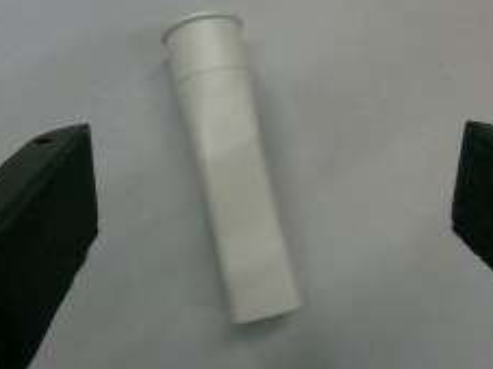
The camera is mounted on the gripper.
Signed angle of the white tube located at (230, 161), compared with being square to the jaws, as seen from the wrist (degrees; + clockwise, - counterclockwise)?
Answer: -14
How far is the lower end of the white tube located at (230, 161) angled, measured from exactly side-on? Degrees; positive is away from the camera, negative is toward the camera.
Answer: -8
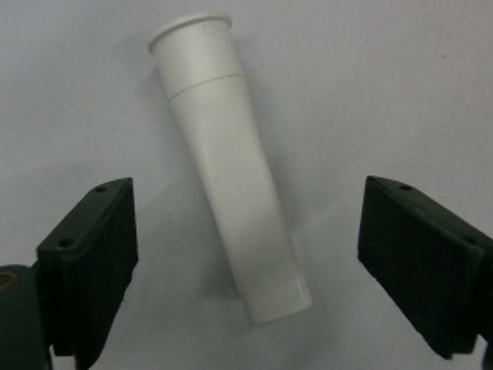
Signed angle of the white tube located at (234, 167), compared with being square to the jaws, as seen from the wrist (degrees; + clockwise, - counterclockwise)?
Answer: -19
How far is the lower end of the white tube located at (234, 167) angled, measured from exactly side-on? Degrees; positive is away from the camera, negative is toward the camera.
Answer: 3
